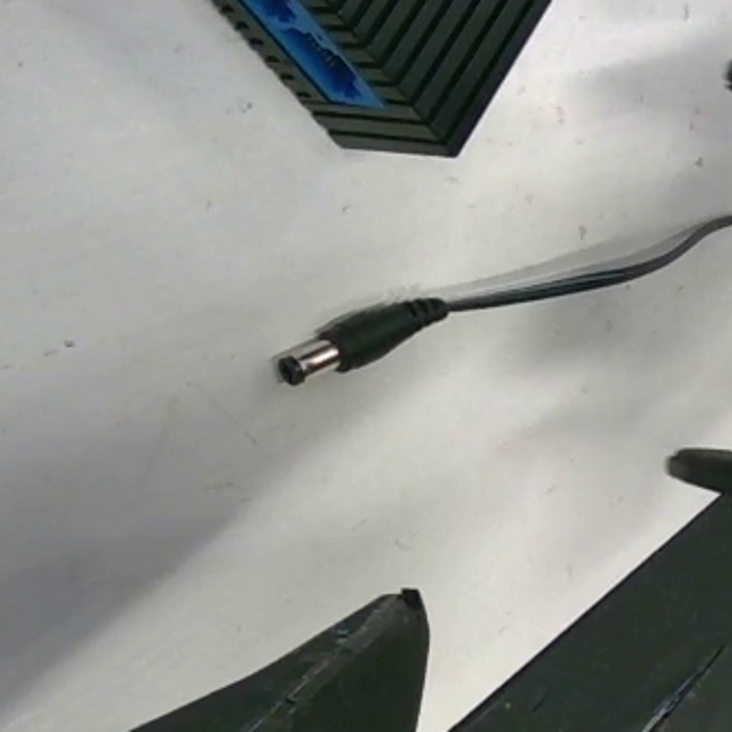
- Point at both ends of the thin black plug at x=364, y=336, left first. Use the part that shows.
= x=279, y=372 and x=446, y=302
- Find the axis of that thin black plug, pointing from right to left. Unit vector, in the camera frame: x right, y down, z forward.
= [-0.78, 0.37, -0.50]
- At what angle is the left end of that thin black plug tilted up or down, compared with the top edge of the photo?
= 23° down
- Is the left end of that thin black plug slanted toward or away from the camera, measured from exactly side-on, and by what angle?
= 31° toward the camera
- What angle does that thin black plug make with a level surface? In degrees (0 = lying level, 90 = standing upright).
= 3°
